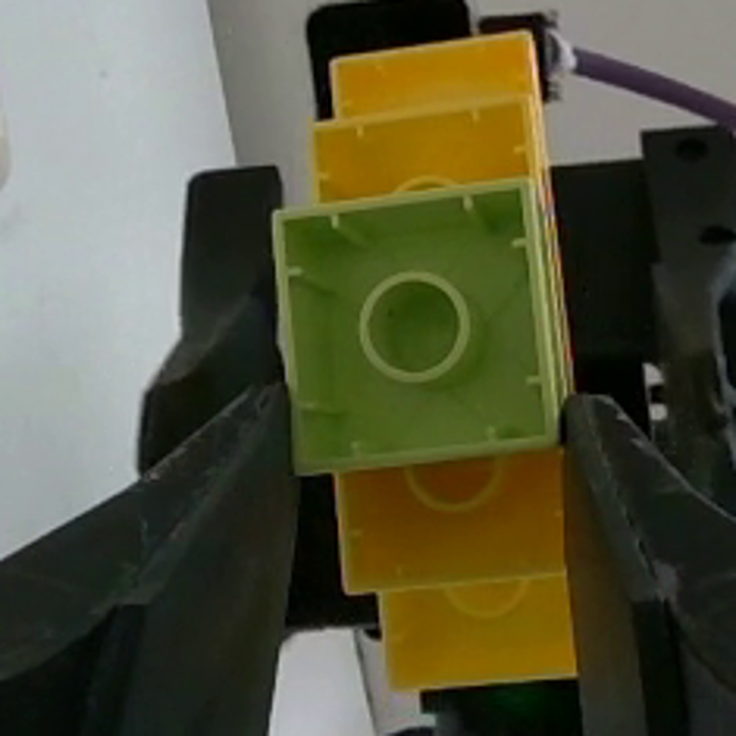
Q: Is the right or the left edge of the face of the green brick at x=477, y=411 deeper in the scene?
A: The left edge.
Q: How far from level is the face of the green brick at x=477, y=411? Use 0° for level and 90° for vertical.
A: 90°.
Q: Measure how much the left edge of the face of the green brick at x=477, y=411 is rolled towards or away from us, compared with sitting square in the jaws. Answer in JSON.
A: {"direction": "away", "degrees": 8}
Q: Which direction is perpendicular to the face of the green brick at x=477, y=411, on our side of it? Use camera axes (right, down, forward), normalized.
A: x=-0.24, y=0.00, z=-0.97
